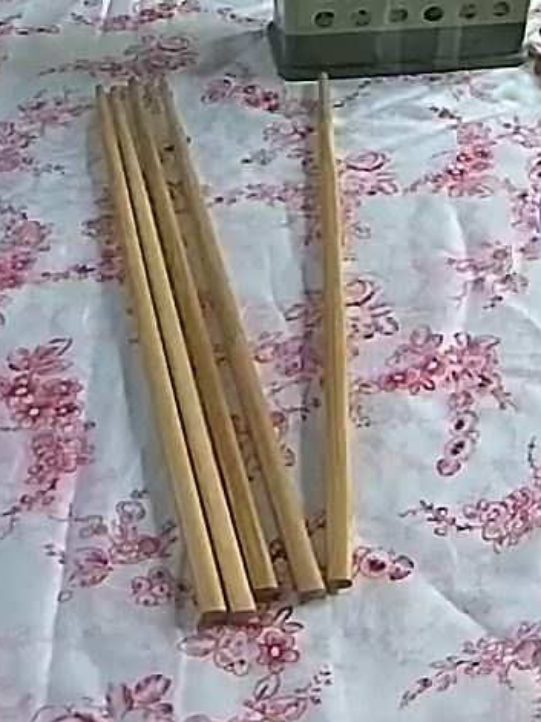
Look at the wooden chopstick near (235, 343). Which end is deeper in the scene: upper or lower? the upper end
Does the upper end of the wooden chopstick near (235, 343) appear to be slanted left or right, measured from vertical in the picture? left
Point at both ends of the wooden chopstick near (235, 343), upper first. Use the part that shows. (160, 85) and (313, 596)
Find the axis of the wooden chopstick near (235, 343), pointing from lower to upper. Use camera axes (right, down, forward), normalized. (-0.24, -0.73, 0.64)
